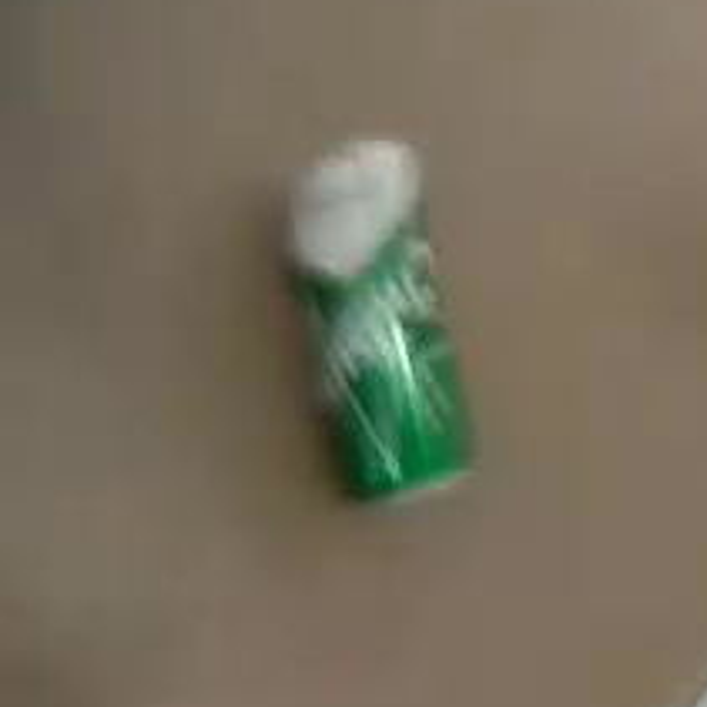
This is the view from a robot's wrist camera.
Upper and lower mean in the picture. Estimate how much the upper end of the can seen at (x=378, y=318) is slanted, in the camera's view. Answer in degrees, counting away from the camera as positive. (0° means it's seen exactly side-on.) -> 0
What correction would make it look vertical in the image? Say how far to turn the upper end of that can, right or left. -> turn it right by 12 deg
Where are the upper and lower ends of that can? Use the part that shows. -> (x=345, y=144) and (x=420, y=492)
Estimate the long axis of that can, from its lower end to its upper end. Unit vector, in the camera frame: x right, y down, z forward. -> [-0.27, -0.96, -0.02]
